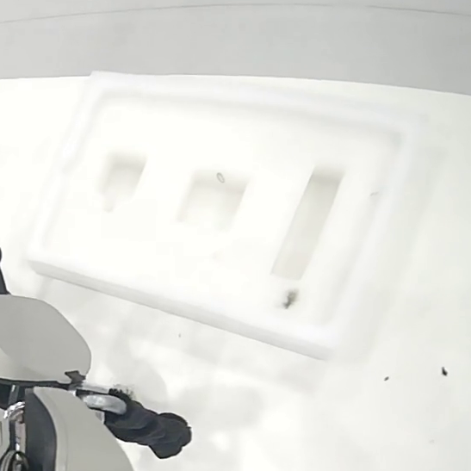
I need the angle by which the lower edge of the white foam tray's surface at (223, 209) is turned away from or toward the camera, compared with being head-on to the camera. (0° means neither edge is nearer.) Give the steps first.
Normal (right, down, forward): x=0.02, y=-0.42, z=-0.91
Result: 28° toward the camera.
